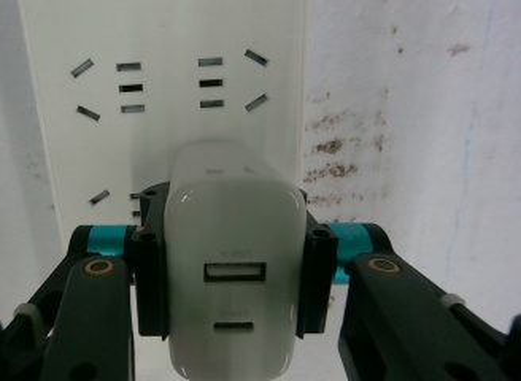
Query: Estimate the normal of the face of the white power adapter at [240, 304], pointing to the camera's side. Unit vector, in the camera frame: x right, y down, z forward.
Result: [0.23, 0.26, -0.94]
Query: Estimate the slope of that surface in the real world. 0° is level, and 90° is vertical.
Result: 2°.
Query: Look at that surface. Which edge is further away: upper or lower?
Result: The lower edge.
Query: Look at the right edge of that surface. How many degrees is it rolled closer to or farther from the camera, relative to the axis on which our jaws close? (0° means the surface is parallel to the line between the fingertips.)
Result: 1° farther from the camera.
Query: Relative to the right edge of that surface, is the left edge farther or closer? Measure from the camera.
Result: Closer.
